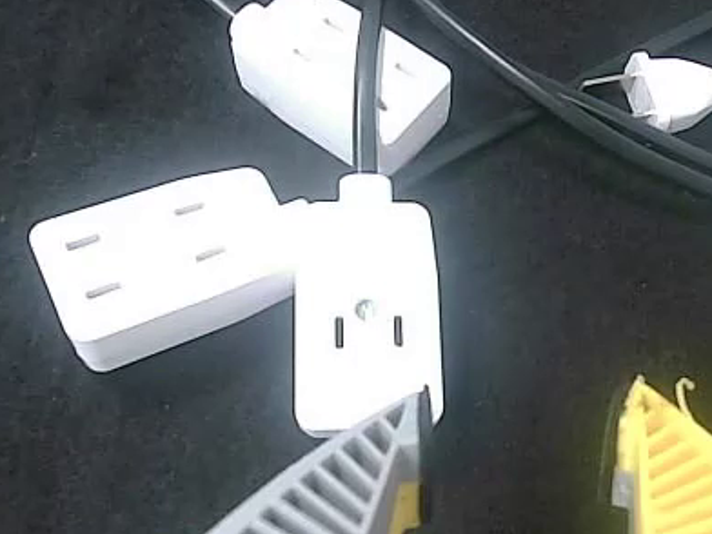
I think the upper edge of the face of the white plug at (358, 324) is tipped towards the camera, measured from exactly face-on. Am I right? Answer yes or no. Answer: no
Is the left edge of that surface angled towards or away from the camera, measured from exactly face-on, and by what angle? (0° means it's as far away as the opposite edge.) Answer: away by 4 deg
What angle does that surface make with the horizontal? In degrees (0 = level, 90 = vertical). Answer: 5 deg
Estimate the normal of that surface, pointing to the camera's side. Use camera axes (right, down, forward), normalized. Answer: (-0.06, -0.37, -0.93)
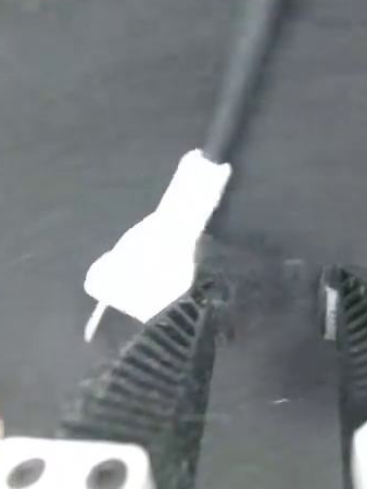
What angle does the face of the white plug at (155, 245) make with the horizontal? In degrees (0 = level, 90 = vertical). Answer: 1 deg
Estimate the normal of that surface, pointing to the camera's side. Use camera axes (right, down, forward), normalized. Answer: (-0.17, 0.48, -0.86)
